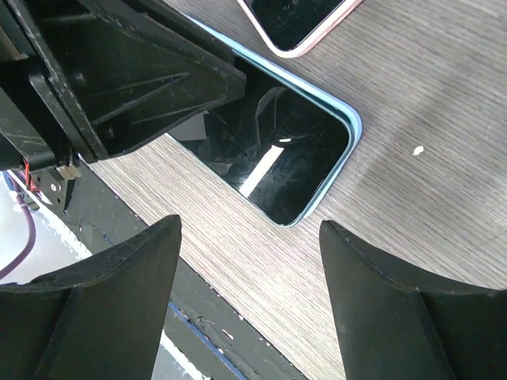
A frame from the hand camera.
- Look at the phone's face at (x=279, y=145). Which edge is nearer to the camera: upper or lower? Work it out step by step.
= Normal (right, down, forward): [-0.52, 0.27, -0.81]
Result: upper
